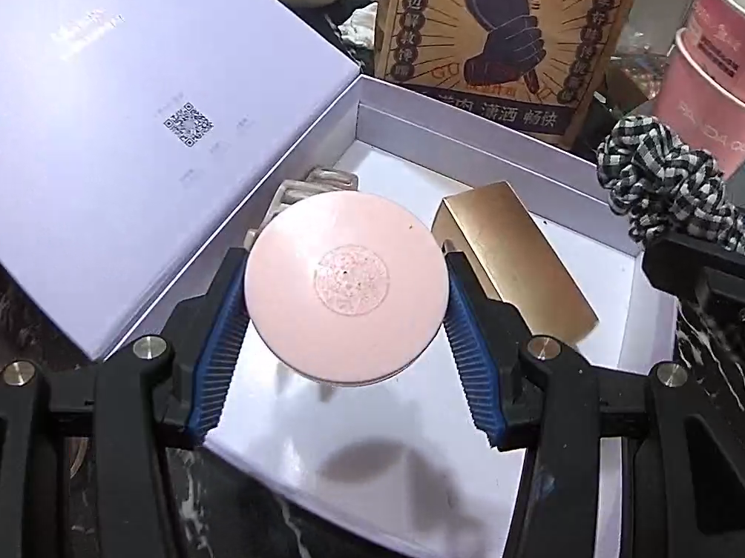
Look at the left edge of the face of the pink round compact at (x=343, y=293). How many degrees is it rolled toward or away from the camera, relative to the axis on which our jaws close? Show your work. Normal (right, down, forward): x=0.10, y=-0.28, z=-0.96
Line between the fingertips: x=1.00, y=-0.01, z=0.08
Result: 1° toward the camera
